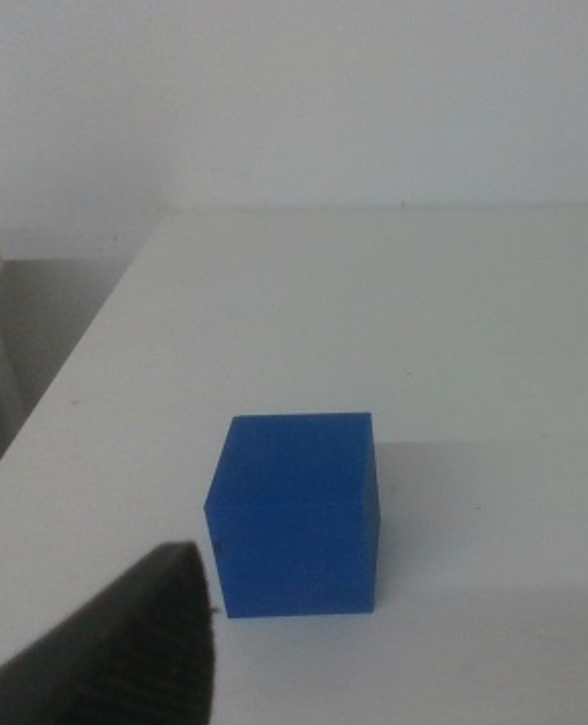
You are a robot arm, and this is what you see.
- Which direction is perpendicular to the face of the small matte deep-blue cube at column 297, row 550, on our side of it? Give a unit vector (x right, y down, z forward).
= x=-0.13, y=0.50, z=-0.86
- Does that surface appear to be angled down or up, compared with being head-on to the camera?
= down
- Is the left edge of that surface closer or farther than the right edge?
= farther
